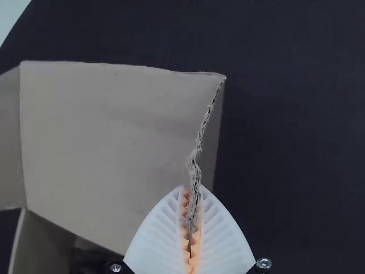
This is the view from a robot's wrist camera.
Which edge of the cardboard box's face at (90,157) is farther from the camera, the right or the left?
left
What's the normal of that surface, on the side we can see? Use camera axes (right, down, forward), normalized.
(-0.36, -0.03, -0.93)
